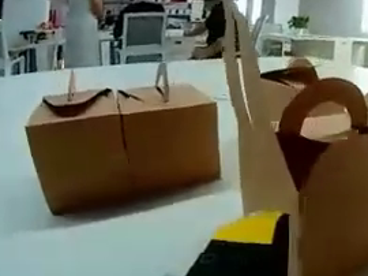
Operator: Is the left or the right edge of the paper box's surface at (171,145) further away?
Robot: The right edge.
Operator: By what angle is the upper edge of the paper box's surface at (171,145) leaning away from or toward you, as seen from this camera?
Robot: 22° toward me.
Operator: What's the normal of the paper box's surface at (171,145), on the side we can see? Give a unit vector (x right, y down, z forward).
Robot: [0.28, 0.34, -0.90]
